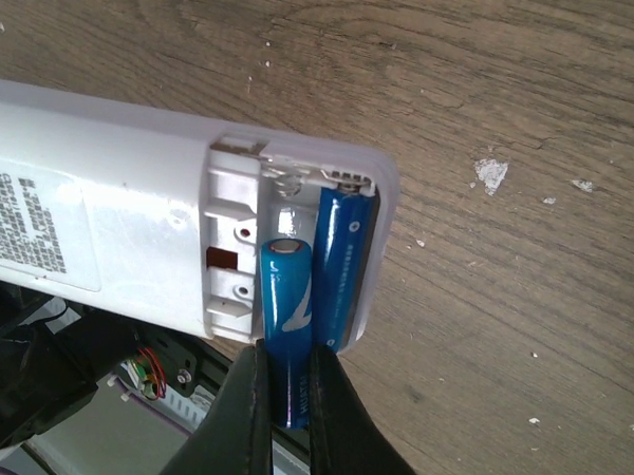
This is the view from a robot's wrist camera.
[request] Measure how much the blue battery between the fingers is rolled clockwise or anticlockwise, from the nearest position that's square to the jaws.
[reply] 2 deg anticlockwise.
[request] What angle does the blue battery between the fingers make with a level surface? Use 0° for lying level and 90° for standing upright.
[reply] 1 deg.
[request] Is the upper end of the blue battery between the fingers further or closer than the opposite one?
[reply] Closer.
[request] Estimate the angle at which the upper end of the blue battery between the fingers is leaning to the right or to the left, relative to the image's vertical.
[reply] 4 deg left.
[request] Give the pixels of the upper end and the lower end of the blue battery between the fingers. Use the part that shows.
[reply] x=281, y=238 and x=293, y=428
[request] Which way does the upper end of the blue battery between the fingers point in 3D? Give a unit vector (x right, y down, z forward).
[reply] x=-0.03, y=-0.93, z=-0.37
